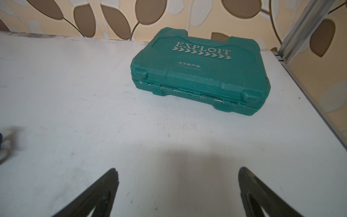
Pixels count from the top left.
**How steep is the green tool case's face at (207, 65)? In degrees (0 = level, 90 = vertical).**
0 degrees

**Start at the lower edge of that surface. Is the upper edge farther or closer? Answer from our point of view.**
Farther

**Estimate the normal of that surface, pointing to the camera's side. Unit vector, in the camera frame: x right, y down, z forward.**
x=0.01, y=-0.63, z=-0.77

